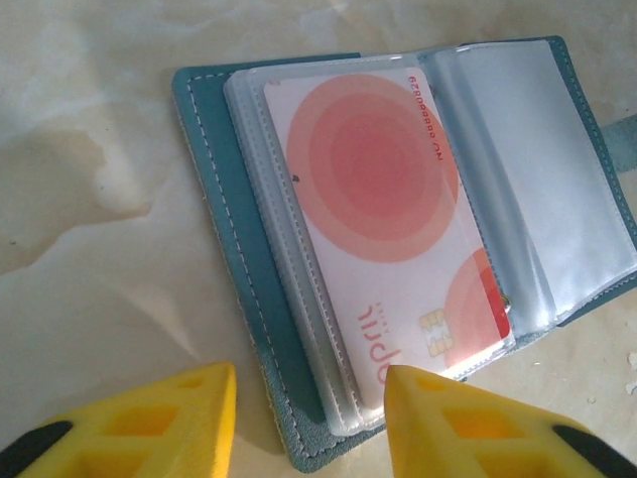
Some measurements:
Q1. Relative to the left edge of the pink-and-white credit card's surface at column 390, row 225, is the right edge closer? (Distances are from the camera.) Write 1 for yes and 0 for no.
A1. 0

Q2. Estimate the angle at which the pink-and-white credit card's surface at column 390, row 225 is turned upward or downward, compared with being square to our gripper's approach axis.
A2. 36 degrees up

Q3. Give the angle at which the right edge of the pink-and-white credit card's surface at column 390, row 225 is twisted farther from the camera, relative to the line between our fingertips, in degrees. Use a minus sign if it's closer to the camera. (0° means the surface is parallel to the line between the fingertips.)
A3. 21

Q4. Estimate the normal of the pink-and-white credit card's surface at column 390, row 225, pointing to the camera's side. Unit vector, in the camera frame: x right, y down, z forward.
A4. x=0.38, y=-0.16, z=-0.91

